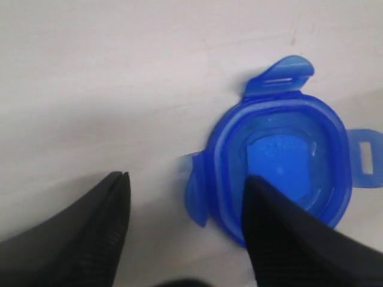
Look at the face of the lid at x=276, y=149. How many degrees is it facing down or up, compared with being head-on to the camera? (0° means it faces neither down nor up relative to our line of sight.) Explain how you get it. Normal (right, down, forward): [0.27, 0.06, -0.96]
Result: down by 5 degrees
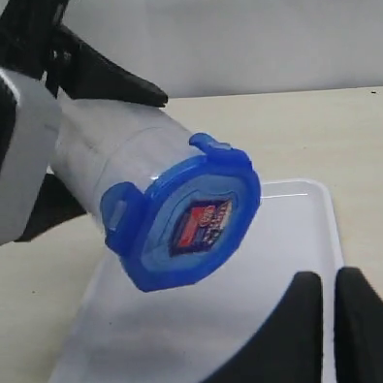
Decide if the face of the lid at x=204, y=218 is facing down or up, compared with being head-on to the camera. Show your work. Normal (right, down, forward): [0.46, 0.53, -0.71]
Result: down
